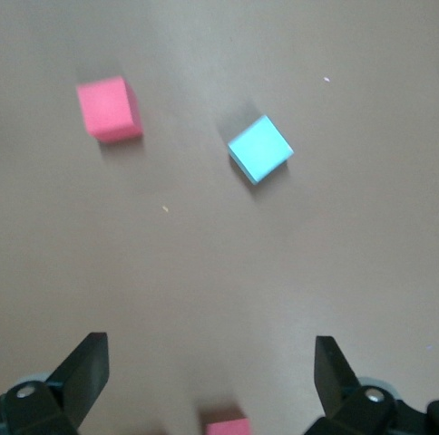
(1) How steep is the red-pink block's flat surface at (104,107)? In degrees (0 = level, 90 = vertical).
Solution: 1°
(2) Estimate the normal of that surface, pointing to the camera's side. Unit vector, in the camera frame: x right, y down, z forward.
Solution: x=0.00, y=0.04, z=-1.00
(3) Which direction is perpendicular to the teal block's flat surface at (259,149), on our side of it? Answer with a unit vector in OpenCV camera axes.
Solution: x=-0.04, y=0.03, z=-1.00
